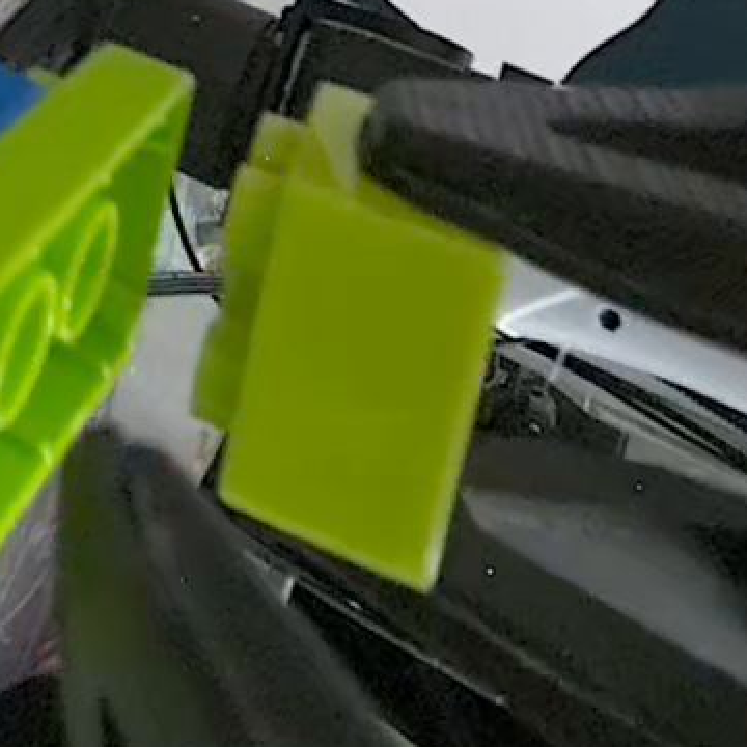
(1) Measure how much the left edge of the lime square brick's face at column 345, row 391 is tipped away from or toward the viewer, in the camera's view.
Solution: Away by 3°
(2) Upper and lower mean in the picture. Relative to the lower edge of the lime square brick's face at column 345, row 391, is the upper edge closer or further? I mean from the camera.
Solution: Closer
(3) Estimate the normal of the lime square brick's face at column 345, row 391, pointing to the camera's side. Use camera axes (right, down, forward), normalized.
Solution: (-0.03, 0.45, -0.89)
